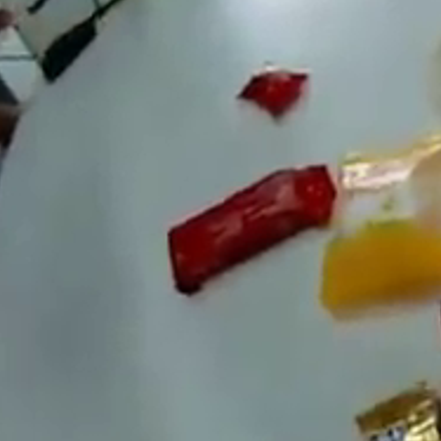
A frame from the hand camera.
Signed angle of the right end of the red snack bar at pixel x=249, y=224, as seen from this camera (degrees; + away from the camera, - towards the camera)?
-20
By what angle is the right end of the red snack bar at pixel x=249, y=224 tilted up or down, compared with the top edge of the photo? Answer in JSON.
{"direction": "up", "degrees": 27}
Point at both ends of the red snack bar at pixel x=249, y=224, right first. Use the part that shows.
x=332, y=182 and x=167, y=267
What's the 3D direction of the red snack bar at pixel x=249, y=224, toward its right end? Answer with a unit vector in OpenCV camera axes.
(0.83, -0.41, -0.38)
